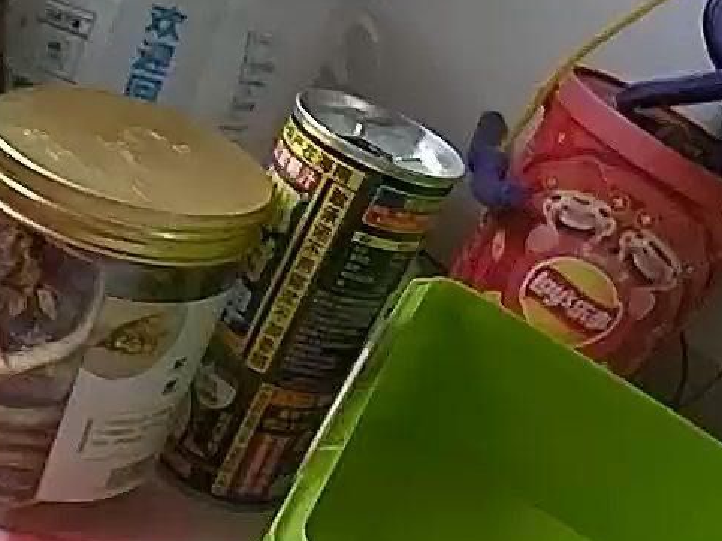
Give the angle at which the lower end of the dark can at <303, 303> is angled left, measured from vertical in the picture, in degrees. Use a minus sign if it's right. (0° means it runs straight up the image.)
25
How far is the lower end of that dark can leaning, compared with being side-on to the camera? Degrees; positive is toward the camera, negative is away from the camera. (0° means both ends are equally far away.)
-26
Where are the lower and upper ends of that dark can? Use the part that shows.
<213, 498> and <397, 113>
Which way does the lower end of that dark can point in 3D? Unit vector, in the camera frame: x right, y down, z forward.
x=-0.41, y=0.83, z=0.37
